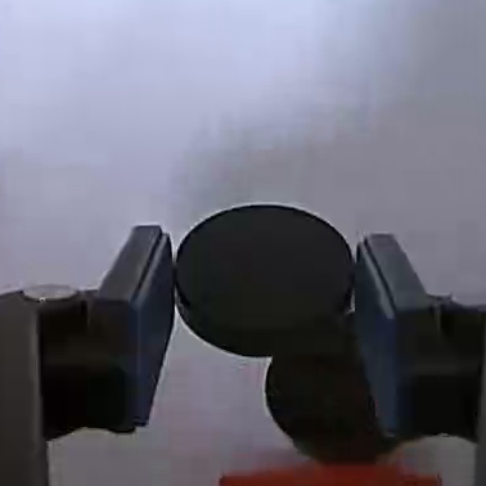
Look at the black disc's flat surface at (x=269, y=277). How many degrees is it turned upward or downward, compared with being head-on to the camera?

Up by 40 degrees.

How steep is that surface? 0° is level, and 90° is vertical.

14 degrees.

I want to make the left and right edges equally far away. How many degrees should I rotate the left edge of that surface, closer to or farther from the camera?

Turn it closer to the camera by 3 degrees.

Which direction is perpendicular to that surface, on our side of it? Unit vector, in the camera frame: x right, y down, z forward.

[-0.05, -0.67, -0.74]

